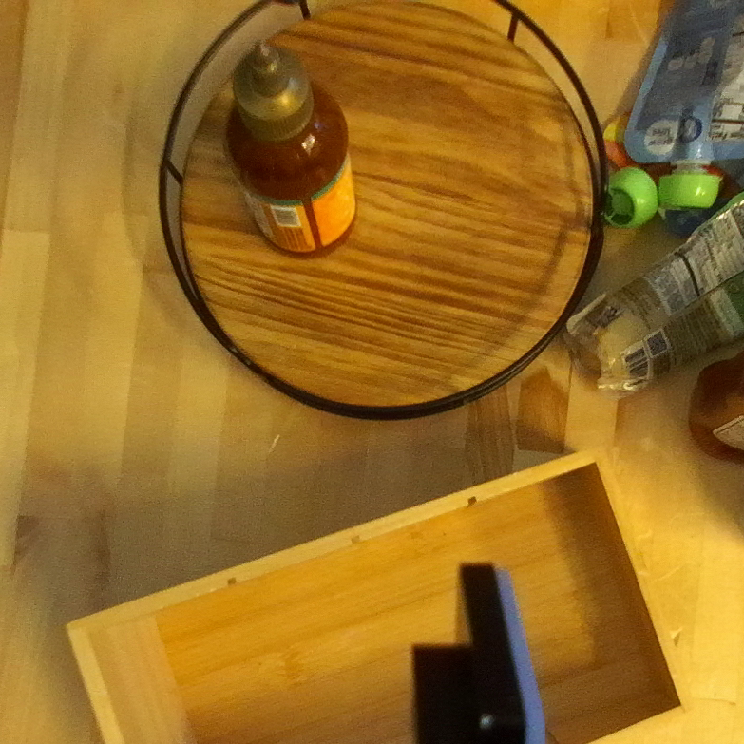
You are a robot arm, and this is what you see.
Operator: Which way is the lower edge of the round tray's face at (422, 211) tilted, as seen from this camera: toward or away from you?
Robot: Toward
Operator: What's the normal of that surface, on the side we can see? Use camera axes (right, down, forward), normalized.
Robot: x=-0.04, y=-0.17, z=-0.99
